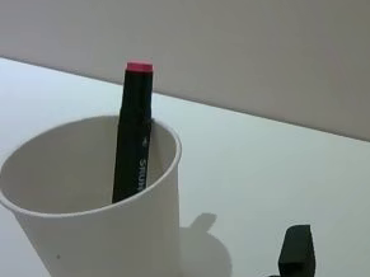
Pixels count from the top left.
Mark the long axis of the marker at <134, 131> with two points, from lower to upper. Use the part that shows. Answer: <128, 202> and <140, 62>
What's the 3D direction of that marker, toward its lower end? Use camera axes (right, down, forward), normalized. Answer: (-0.06, 0.99, 0.11)
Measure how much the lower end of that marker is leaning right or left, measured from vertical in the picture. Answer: 5° left
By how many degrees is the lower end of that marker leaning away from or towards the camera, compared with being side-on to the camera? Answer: 6° away from the camera
